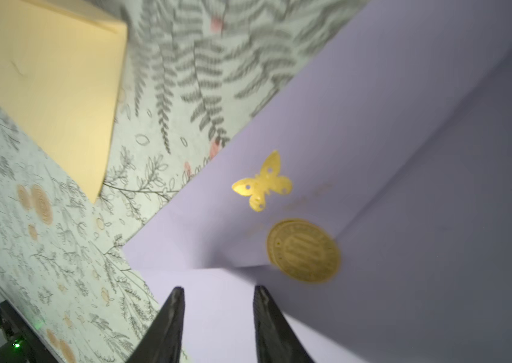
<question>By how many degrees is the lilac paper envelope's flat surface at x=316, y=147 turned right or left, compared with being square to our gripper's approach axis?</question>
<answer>29° left</answer>
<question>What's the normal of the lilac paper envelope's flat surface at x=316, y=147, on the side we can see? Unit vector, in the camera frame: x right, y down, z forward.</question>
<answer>x=-0.33, y=0.23, z=-0.92</answer>
